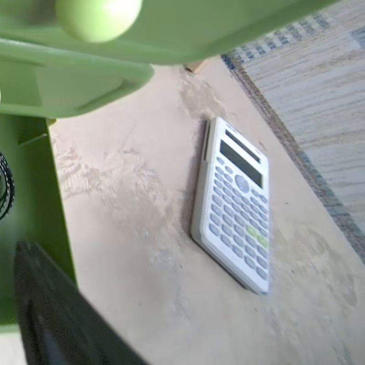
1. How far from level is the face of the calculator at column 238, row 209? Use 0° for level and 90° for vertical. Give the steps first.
Normal (right, down, forward): x=0.80, y=-0.26, z=-0.53
Up: x=0.80, y=-0.27, z=-0.53
Result: 1°
